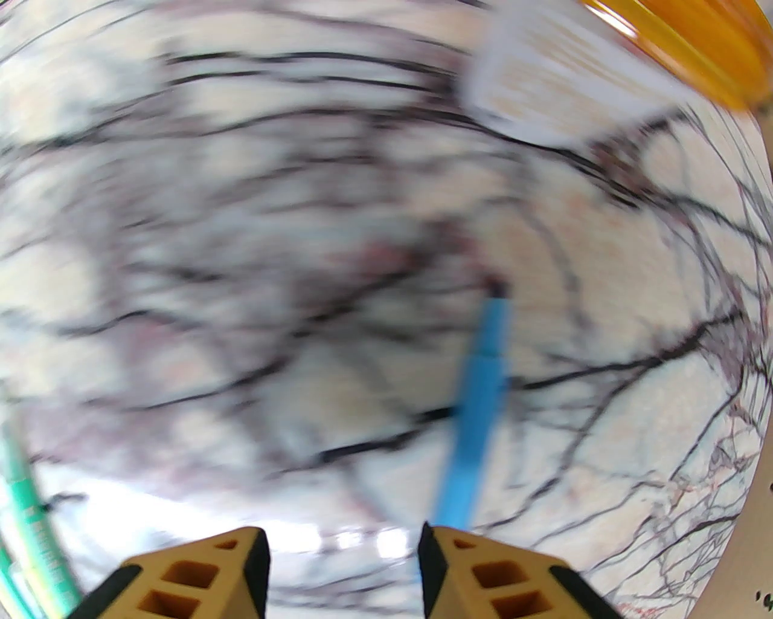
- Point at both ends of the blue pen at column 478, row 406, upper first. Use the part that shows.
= column 498, row 281 and column 448, row 528
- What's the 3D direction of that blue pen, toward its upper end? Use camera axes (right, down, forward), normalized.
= [0.19, -0.96, 0.20]
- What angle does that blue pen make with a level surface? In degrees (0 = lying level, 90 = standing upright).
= 10 degrees
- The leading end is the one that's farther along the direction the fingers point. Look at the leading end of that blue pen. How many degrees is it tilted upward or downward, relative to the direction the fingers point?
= up by 53 degrees
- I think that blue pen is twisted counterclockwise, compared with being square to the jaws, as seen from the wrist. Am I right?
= no
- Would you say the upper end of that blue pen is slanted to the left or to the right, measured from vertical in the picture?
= right
